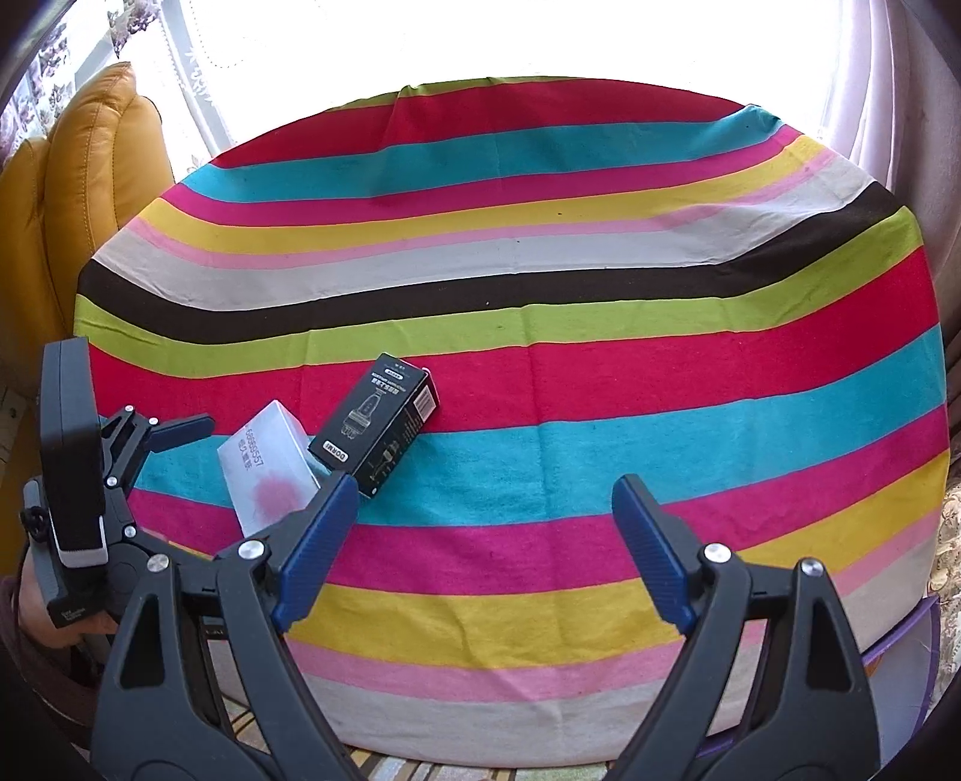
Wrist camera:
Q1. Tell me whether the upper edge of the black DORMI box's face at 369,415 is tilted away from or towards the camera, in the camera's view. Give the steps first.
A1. Normal (right, down, forward): [-0.11, -0.52, -0.85]
Result: away

